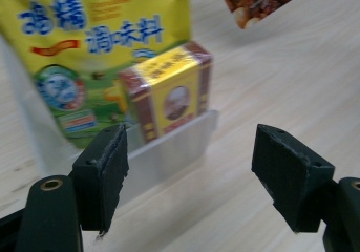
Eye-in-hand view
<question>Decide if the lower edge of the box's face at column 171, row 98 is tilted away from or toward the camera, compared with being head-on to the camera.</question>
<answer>away</answer>
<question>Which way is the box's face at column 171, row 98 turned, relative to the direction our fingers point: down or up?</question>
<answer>down</answer>
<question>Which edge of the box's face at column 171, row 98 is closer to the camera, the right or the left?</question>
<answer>left</answer>
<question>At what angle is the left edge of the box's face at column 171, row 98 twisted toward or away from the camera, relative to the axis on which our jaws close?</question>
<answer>33 degrees toward</answer>
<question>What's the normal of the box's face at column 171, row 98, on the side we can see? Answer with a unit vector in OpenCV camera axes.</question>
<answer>x=0.56, y=0.65, z=-0.51</answer>
